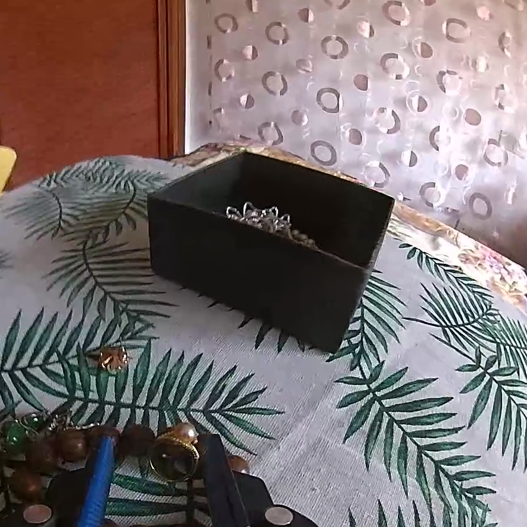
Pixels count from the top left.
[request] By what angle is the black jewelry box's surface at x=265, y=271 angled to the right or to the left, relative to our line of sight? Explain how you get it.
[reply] Normal (right, down, forward): [-0.42, 0.45, -0.79]
Result: 28 degrees to the left.
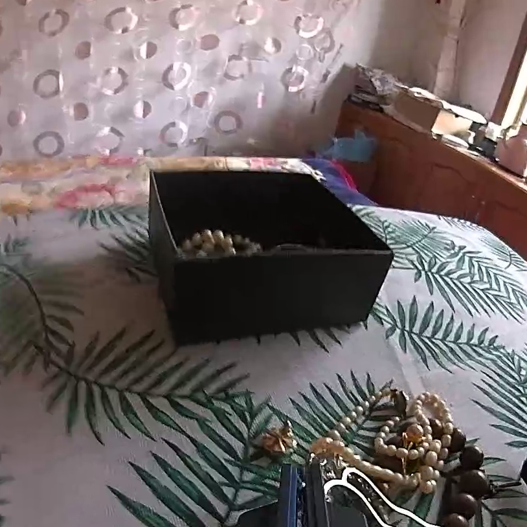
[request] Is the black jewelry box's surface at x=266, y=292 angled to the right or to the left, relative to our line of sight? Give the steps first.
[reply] Normal (right, down, forward): [0.33, 0.54, -0.77]
Result: To the right.
